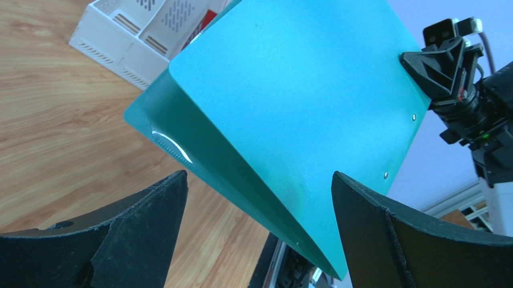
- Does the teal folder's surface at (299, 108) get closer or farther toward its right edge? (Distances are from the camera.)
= farther
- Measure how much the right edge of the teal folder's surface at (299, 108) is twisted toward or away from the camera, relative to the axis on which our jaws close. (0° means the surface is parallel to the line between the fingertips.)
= away by 36°
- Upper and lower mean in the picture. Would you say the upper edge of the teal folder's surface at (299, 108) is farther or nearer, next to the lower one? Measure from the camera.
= farther
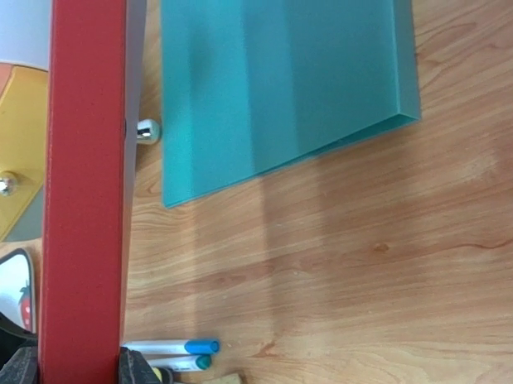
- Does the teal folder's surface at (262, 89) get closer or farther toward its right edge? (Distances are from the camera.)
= closer
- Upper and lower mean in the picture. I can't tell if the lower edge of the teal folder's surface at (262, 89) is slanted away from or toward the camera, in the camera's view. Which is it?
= toward
